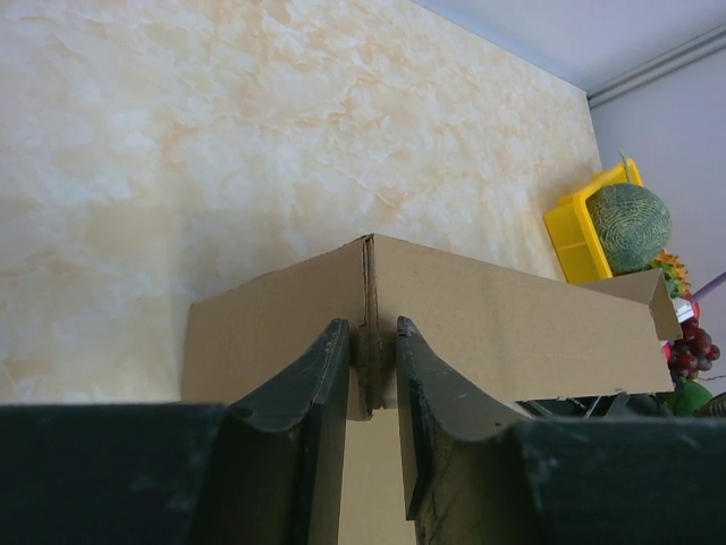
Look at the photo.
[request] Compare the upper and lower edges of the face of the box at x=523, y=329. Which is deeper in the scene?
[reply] upper
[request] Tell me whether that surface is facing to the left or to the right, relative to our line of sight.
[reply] right
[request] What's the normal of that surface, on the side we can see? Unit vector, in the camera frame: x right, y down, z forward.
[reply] x=0.61, y=-0.28, z=-0.74
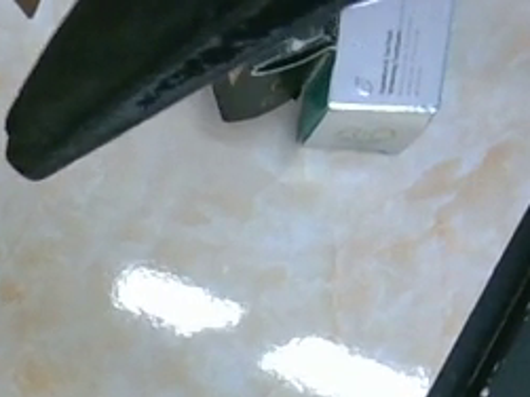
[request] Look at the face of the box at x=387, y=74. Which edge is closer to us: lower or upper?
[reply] lower
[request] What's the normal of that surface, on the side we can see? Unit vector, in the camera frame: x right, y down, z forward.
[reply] x=0.21, y=-0.40, z=-0.89
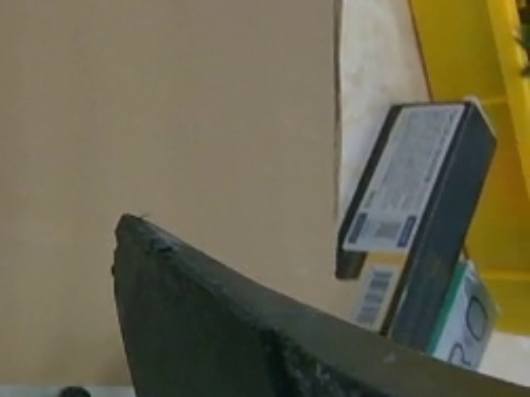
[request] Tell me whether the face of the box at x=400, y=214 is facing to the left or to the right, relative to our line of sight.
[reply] left
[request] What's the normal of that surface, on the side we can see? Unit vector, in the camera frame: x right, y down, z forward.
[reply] x=-0.37, y=-0.64, z=-0.67
